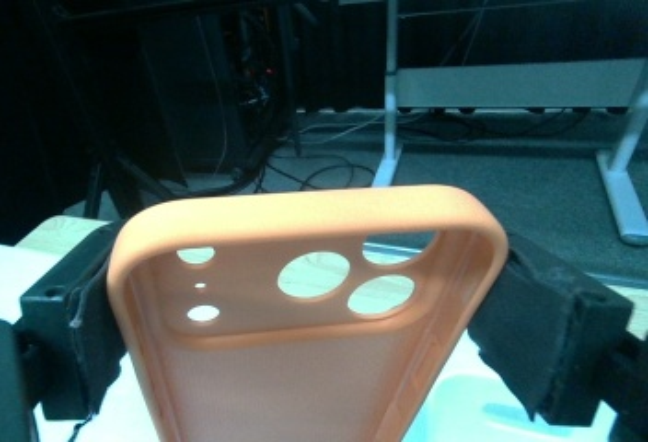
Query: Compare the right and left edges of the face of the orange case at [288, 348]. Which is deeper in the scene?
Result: Right
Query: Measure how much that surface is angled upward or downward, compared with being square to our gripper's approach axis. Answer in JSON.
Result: {"direction": "down", "degrees": 15}
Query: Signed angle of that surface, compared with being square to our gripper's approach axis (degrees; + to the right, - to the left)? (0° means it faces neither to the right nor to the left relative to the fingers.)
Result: 4
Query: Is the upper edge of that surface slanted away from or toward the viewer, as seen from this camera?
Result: Toward
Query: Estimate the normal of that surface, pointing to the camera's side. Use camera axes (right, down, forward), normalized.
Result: x=0.21, y=0.54, z=-0.82
